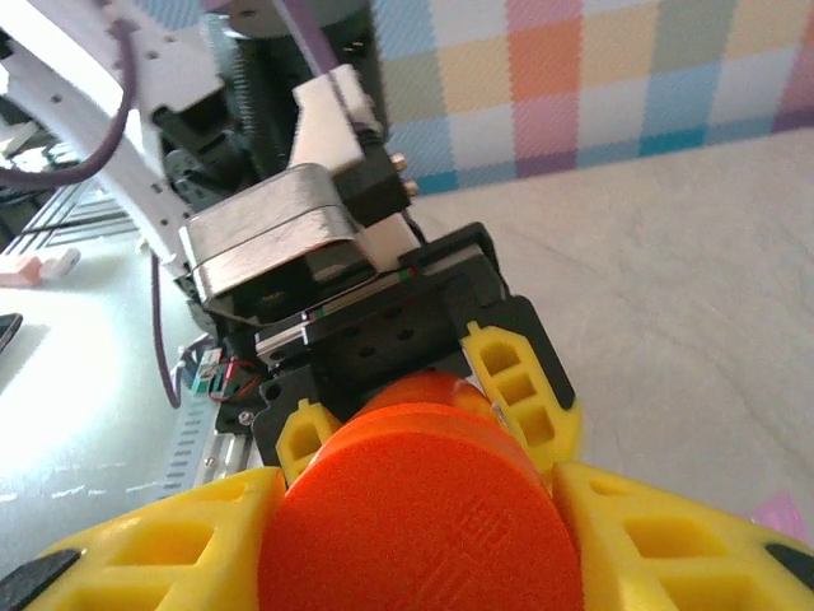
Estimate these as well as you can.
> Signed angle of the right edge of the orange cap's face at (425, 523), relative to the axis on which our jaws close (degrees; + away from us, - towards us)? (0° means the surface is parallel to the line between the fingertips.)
-6
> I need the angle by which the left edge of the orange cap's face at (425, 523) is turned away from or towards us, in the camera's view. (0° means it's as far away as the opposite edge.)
Away by 4°.
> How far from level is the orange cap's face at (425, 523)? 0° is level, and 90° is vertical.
38°.
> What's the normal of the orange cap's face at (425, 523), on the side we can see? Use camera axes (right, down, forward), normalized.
x=-0.10, y=-0.09, z=-0.99
